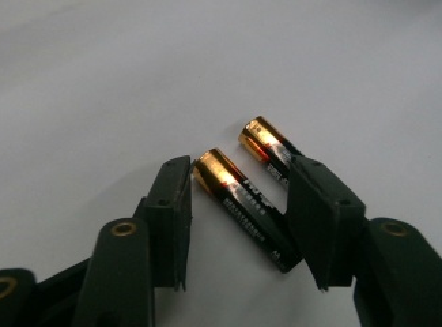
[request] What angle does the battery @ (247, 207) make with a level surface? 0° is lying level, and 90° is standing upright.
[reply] 3 degrees
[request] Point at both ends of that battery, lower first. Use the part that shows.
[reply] (295, 265) and (202, 154)
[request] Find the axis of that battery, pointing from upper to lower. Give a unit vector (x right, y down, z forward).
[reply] [0.64, 0.74, -0.21]
